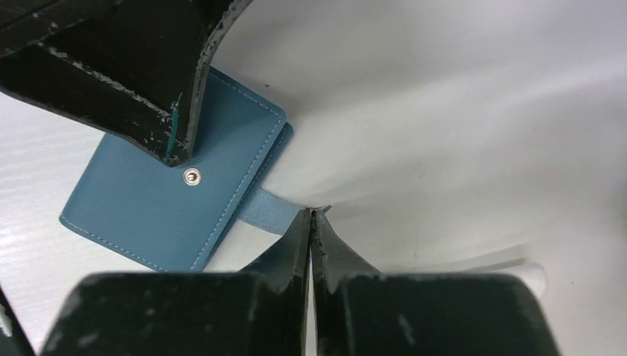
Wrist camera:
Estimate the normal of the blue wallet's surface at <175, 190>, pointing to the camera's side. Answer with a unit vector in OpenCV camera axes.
[0.09, 0.16, -0.98]
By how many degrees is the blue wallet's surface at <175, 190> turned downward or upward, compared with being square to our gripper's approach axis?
42 degrees up.
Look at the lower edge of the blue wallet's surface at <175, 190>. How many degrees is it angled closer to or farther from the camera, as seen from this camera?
12 degrees farther.
